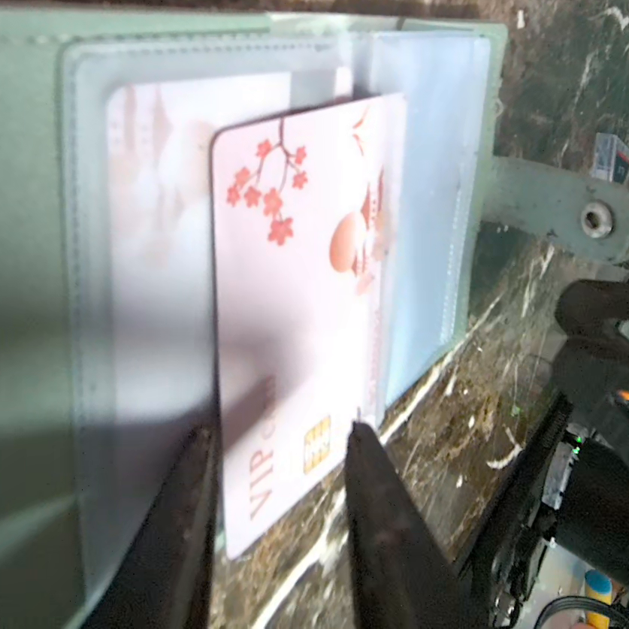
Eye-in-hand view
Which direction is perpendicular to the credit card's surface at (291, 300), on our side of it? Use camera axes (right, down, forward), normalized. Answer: x=0.73, y=0.39, z=-0.56
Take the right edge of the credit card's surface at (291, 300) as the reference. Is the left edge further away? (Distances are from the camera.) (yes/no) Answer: No.
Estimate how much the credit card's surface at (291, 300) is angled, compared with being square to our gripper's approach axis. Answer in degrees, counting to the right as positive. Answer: 43
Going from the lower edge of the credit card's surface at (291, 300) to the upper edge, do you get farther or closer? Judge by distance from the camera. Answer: Closer.
